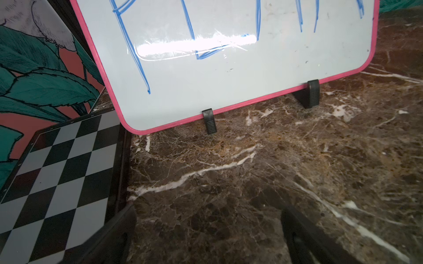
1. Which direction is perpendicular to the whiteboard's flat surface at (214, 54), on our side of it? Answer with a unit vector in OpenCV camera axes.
x=0.13, y=0.30, z=-0.94
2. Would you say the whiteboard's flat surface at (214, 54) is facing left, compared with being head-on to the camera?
No.
